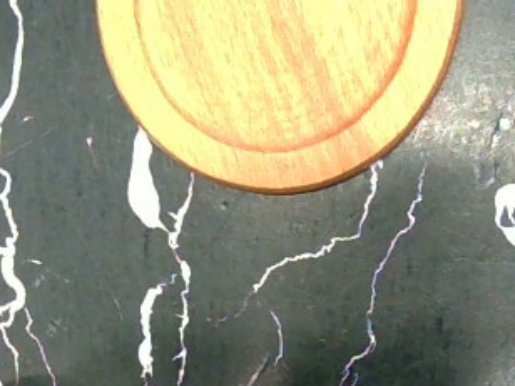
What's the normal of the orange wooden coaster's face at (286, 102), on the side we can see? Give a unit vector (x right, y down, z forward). (-0.17, 0.00, -0.98)
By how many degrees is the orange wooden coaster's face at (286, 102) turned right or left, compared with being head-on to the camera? 8° left.
